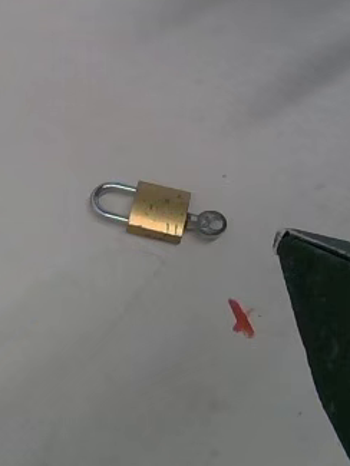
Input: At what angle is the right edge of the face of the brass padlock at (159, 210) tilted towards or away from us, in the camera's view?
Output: Away from us by 7 degrees
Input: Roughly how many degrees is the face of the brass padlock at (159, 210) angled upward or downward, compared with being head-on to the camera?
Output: Upward by 37 degrees
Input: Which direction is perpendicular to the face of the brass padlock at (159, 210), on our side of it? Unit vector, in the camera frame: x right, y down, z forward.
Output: [0.12, -0.57, -0.82]
